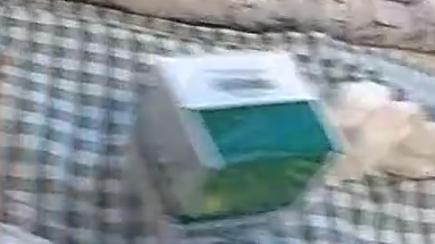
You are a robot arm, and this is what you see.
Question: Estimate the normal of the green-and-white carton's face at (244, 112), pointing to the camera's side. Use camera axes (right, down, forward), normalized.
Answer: (0.38, -0.63, -0.68)

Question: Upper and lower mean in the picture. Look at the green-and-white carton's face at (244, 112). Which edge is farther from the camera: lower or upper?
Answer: upper

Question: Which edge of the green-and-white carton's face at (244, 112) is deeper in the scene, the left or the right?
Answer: right

